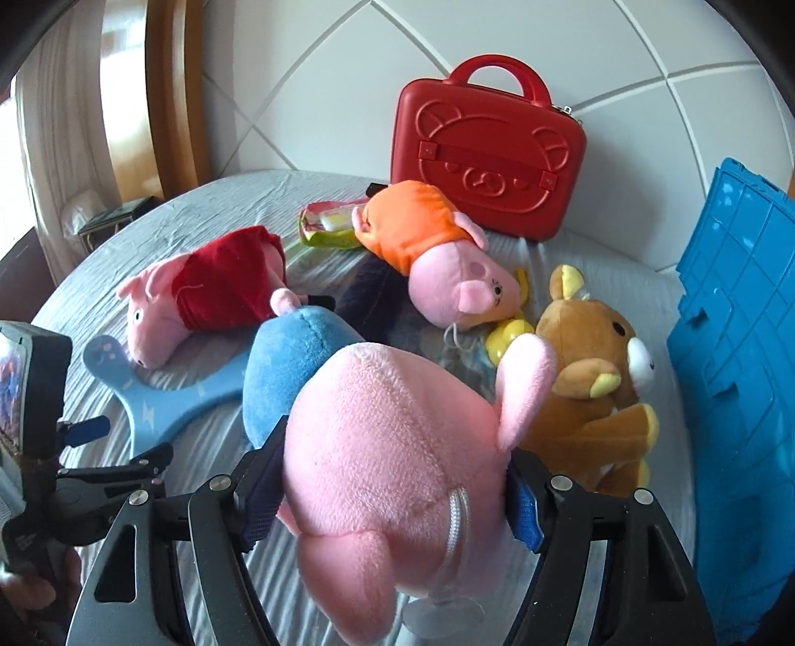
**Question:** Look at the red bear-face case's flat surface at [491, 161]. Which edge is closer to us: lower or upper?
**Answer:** Upper

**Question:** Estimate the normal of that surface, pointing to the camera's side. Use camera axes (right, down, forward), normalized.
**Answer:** [-0.19, 0.66, -0.73]

